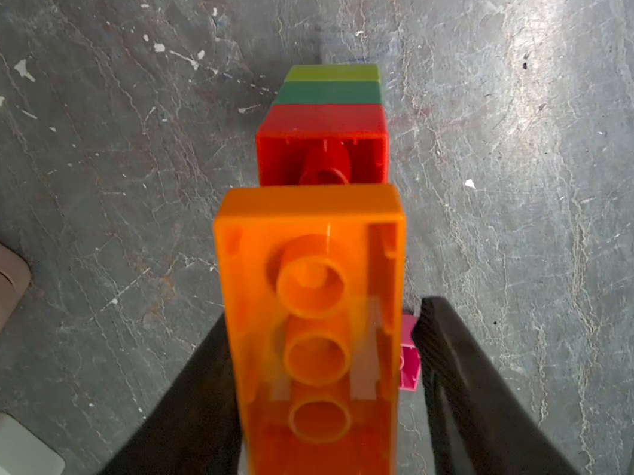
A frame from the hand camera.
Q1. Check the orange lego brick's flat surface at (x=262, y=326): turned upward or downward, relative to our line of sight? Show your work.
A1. Normal (right, down, forward): (0.02, 0.52, -0.85)
Result: Down.

